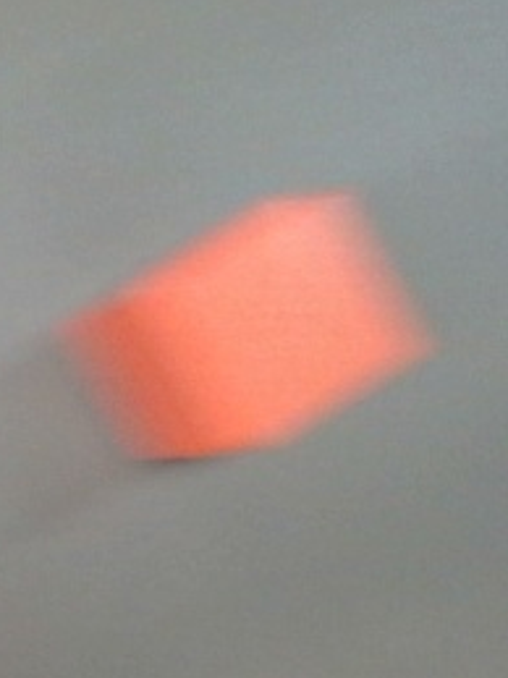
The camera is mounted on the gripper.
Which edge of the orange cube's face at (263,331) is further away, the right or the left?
right
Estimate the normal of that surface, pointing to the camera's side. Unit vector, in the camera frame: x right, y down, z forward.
x=0.51, y=-0.14, z=-0.85
